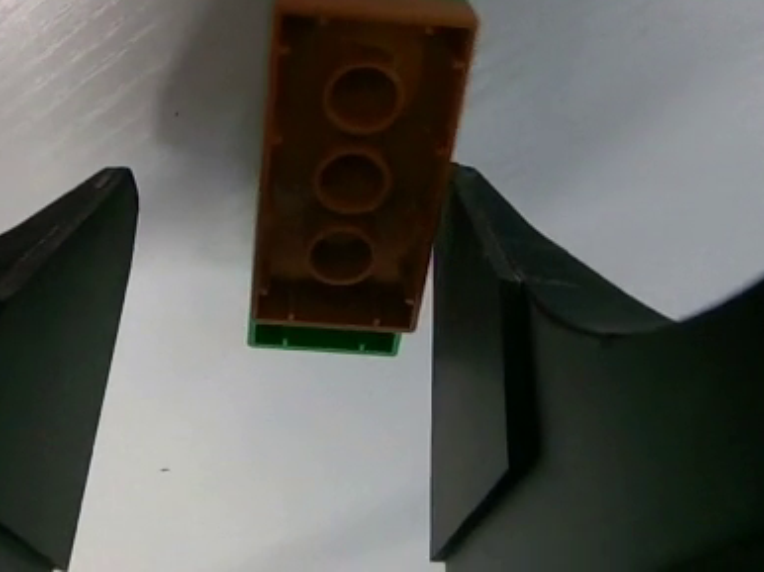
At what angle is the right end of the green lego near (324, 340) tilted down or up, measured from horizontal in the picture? down by 3°
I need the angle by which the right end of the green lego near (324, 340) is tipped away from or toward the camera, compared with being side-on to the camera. away by 8°
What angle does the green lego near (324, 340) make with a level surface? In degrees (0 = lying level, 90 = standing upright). 2°
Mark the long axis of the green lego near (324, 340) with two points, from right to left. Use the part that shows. (400, 344) and (248, 335)
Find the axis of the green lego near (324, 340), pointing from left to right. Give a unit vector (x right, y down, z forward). x=0.98, y=0.05, z=0.20
